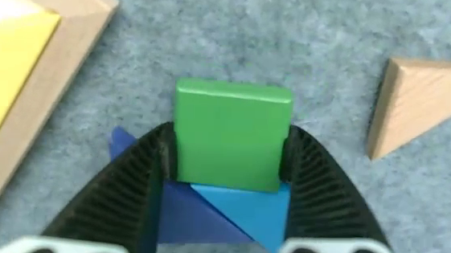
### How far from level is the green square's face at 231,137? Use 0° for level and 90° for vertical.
5 deg

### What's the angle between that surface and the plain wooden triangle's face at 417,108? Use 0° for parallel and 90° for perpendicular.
9 deg

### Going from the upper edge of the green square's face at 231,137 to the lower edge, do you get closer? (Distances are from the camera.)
No

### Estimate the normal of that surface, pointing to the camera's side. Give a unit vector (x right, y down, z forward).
[-0.07, 0.52, -0.85]

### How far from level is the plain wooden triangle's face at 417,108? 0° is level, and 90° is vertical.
5 deg

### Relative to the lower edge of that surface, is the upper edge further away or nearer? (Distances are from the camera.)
Nearer

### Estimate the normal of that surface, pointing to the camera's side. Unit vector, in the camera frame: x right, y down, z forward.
[0.04, 0.62, -0.78]

